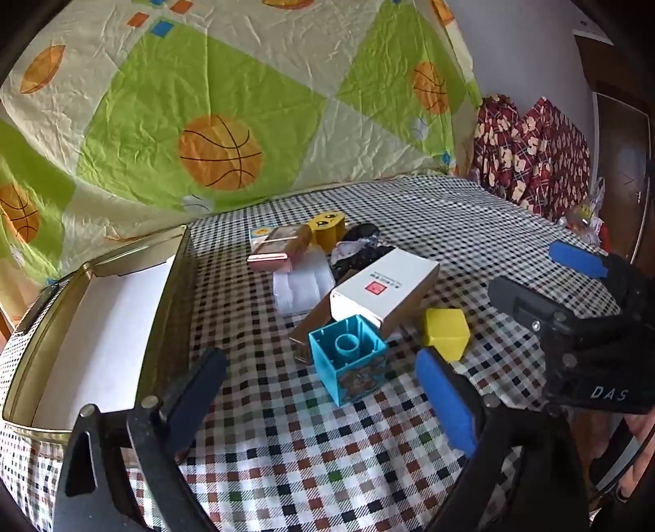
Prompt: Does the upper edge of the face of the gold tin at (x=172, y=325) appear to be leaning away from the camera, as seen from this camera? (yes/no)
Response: Yes.

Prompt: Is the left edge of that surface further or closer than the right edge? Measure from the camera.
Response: Closer.

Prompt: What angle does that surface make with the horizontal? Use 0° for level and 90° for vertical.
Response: 90°.

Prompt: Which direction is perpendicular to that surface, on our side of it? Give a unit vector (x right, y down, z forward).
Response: x=0.93, y=-0.25, z=0.26

